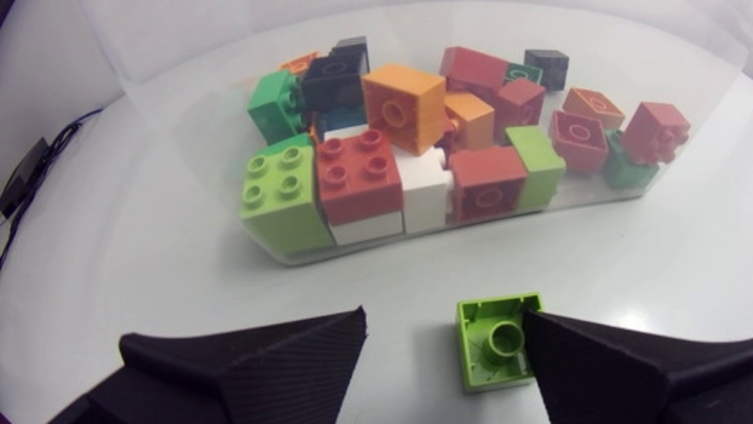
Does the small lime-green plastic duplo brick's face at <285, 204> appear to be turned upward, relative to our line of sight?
No.
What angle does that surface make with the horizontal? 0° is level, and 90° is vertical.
87°.
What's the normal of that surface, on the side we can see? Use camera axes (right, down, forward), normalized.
[0.11, 0.79, -0.60]
